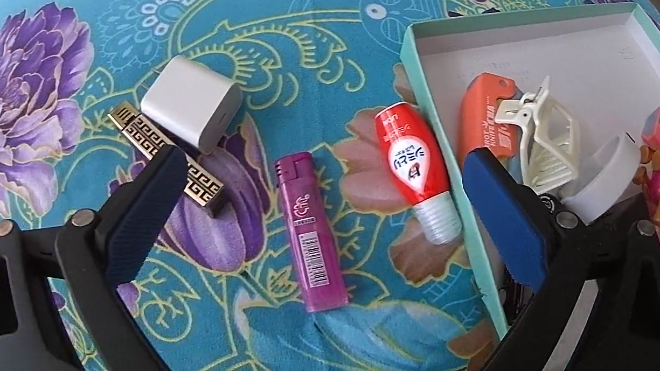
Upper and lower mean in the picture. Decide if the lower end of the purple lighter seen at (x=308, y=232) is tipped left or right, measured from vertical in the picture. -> Right.
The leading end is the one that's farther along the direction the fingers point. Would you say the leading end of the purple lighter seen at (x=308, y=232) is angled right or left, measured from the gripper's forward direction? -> Left.
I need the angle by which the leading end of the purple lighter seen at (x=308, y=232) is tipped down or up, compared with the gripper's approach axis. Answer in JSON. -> {"direction": "up", "degrees": 34}
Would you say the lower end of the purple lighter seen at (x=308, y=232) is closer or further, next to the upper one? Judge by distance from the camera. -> Closer.
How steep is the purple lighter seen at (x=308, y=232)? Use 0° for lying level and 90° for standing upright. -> 2°.
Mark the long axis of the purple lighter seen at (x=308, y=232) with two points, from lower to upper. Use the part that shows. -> (x=329, y=308) and (x=289, y=154)
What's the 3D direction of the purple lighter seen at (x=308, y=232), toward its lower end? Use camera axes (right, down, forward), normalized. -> [0.26, 0.93, -0.27]
